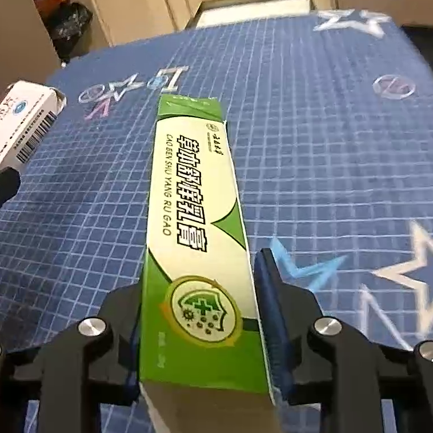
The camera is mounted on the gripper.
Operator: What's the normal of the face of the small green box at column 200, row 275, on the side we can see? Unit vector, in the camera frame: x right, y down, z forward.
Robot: x=0.27, y=-0.67, z=-0.70
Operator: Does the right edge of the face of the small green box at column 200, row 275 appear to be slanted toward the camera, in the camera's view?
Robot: No.
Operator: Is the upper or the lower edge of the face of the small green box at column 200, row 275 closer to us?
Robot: The lower edge.
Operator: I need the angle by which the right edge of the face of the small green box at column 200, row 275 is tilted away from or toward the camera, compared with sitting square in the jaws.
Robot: Away from the camera by 15 deg.
